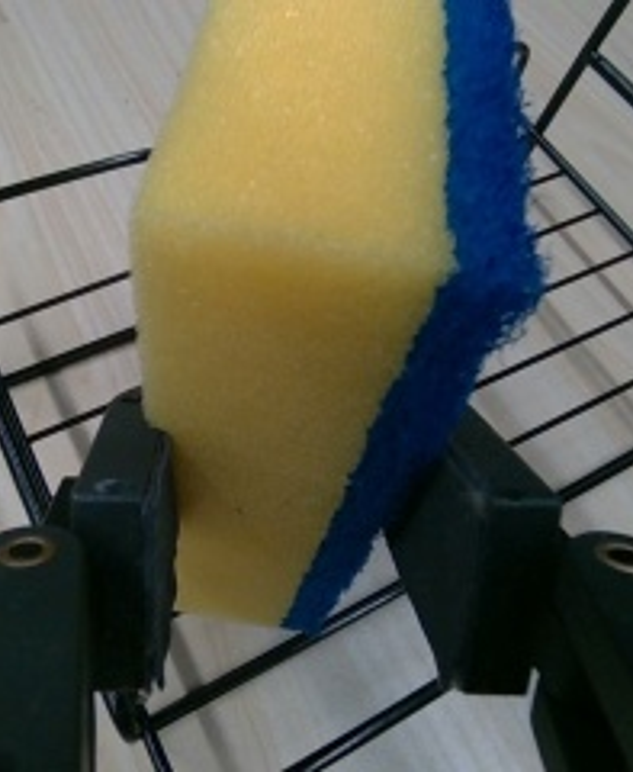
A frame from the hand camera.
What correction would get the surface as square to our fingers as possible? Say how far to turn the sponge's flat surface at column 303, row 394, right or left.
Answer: turn it right by 13°
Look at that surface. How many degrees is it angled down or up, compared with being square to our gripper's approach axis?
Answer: down by 31°
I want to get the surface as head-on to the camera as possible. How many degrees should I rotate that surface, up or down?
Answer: turn it up by 49°
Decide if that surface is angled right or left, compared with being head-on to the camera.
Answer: left
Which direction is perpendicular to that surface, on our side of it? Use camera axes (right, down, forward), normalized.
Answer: [-0.11, 0.74, -0.67]
